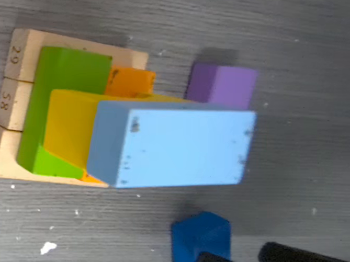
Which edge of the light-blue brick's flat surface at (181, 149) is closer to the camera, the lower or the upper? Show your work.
Normal (right, down, forward): x=0.78, y=0.24, z=-0.58
Result: upper
